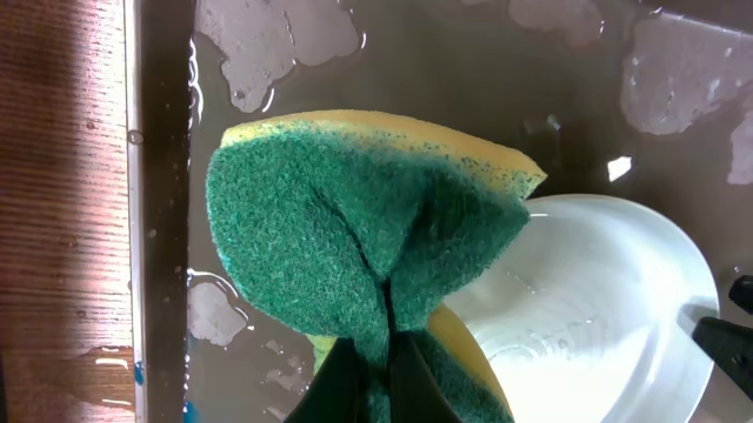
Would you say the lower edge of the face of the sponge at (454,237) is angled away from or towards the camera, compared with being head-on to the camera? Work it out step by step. Normal (right, down, forward): (0.07, 0.08, -0.99)
Result: away
